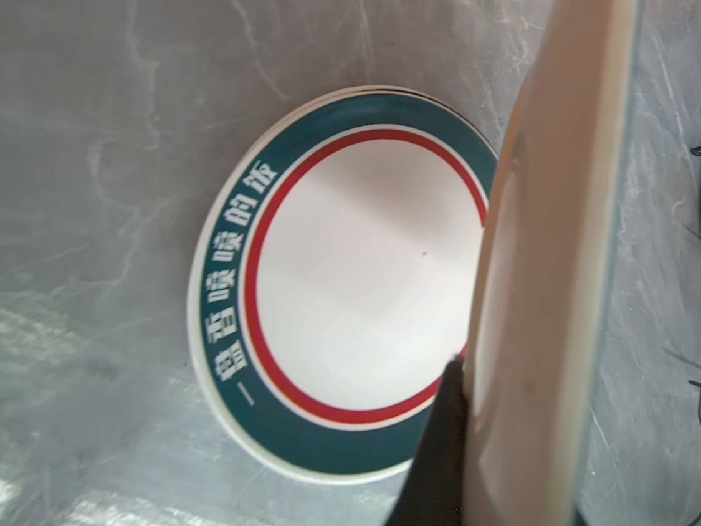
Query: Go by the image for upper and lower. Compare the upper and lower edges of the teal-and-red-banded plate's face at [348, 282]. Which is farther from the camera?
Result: Lower
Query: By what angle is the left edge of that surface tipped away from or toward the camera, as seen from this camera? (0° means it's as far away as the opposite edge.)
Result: Toward by 17 degrees
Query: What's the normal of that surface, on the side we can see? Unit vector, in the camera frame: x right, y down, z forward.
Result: x=0.30, y=0.10, z=-0.95
